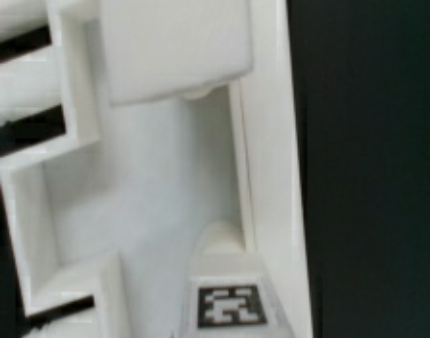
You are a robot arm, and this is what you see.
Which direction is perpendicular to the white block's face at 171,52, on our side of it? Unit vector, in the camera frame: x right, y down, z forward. [-0.03, 0.15, -0.99]
